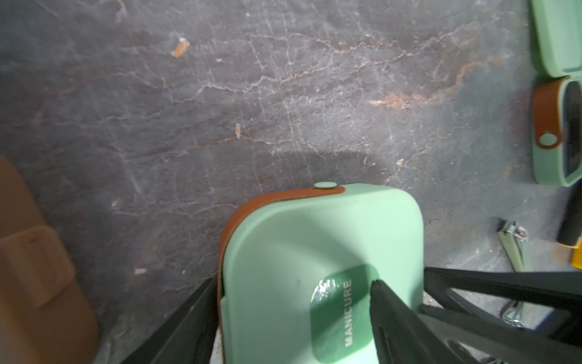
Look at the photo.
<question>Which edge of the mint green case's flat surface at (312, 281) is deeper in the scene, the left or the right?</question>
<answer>right</answer>
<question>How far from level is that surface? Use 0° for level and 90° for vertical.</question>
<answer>2 deg</answer>
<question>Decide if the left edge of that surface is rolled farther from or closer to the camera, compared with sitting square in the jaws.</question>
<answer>closer</answer>
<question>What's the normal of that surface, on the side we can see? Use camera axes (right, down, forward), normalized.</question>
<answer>x=0.37, y=0.03, z=-0.93</answer>
